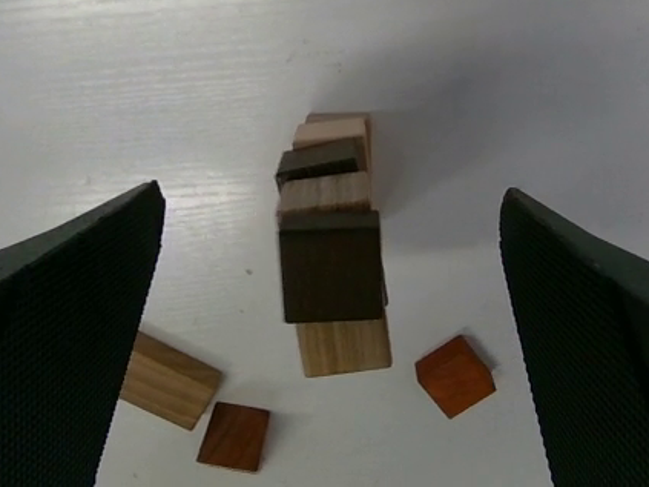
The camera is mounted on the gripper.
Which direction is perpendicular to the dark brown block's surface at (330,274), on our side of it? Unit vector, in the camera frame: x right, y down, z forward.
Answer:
[-0.06, 0.38, -0.92]
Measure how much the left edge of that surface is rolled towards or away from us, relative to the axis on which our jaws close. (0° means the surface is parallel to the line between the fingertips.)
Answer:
0 degrees
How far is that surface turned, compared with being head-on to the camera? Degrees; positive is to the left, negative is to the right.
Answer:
3
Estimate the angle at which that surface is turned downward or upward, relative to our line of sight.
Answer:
Down by 25 degrees
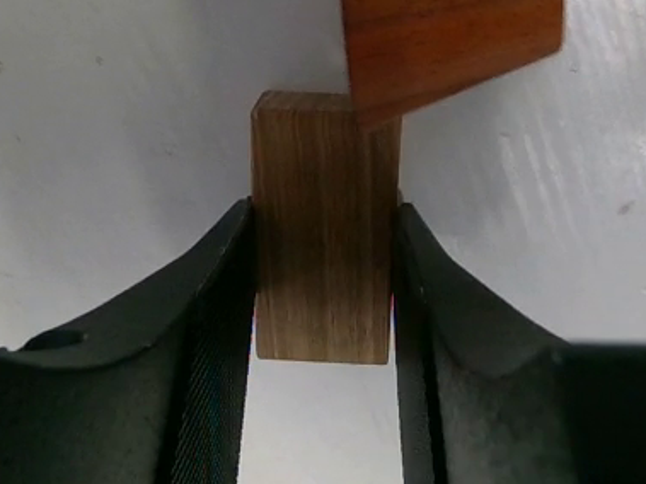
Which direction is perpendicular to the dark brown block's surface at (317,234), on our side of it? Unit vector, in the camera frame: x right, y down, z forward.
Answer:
[-0.08, 0.44, -0.89]
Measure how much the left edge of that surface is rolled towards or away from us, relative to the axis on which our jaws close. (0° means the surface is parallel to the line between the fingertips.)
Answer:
Away by 1 degree
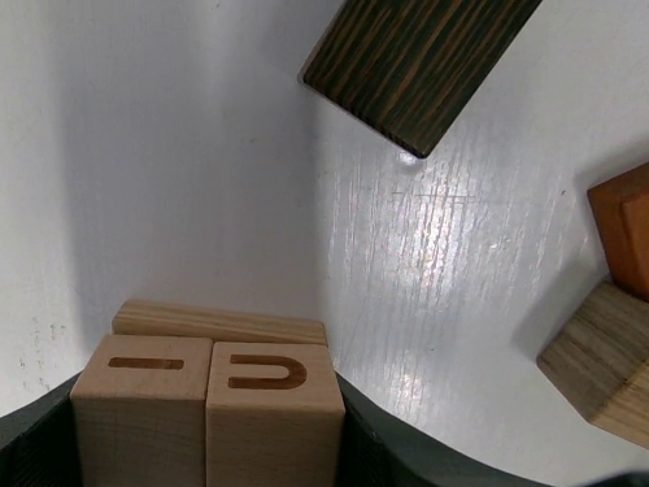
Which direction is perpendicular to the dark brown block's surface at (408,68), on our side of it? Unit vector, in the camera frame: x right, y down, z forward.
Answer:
[0.08, 0.28, -0.96]
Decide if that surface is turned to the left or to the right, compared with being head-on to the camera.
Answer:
Right
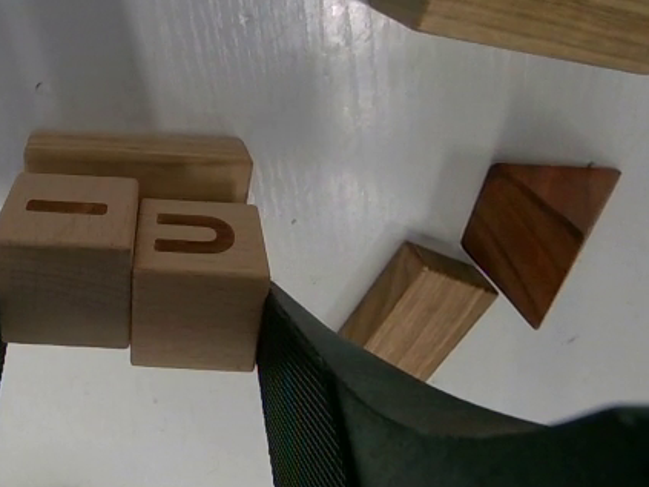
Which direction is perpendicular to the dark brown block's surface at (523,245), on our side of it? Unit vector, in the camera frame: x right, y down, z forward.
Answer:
[-0.93, -0.05, -0.37]
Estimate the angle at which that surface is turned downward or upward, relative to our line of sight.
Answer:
Up by 4 degrees
